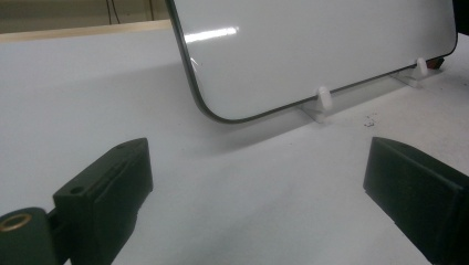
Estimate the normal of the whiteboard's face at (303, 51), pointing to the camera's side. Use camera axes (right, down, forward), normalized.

(0.42, -0.02, -0.91)

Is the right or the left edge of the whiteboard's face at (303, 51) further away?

Right

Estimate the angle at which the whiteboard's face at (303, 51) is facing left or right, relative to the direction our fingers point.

26 degrees right

